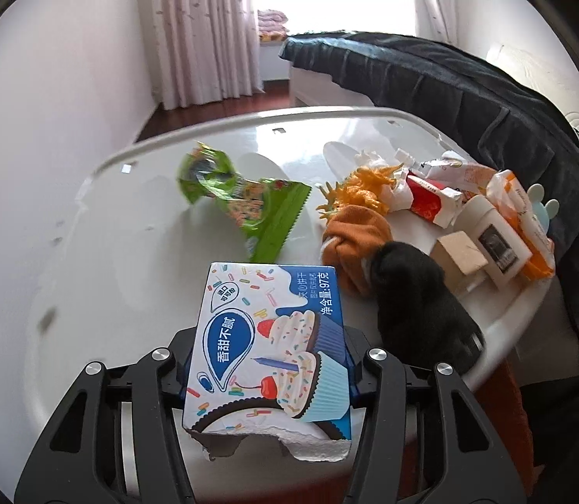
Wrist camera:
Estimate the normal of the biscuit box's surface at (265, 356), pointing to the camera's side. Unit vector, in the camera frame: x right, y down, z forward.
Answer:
(0.04, -0.67, -0.74)
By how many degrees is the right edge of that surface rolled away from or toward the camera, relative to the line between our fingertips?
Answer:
Toward by 2°
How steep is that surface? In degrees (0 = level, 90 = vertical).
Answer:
5°
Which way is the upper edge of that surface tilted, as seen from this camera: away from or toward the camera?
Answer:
Away
